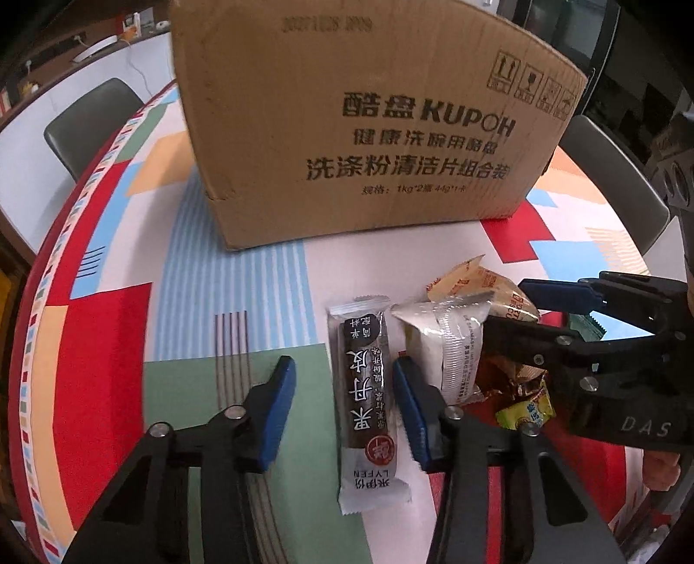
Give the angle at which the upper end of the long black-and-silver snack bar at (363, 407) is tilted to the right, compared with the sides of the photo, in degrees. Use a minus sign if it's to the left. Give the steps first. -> Ends: upper (353, 299); lower (371, 513)
Result: -5
